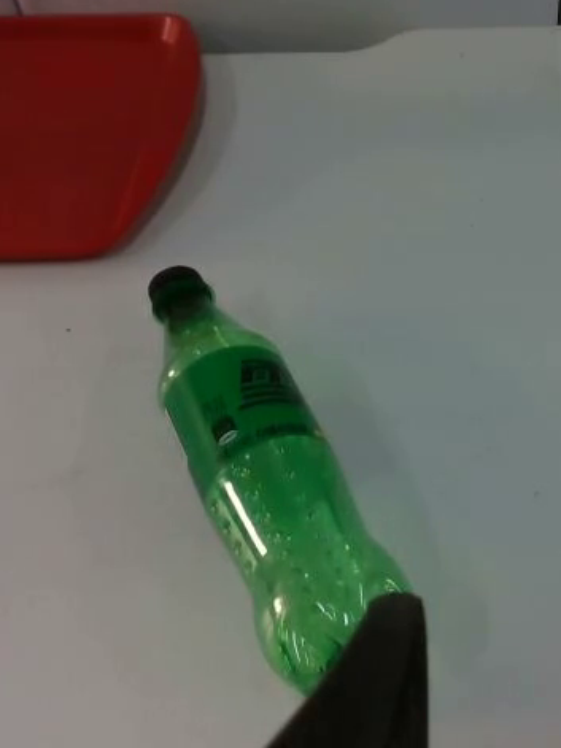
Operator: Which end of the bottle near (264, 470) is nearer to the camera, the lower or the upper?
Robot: lower
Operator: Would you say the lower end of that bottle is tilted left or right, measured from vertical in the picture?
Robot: right
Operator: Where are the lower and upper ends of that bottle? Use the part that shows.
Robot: (352, 672) and (174, 267)
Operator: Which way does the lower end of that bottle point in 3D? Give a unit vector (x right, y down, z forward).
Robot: [0.32, 0.67, -0.66]
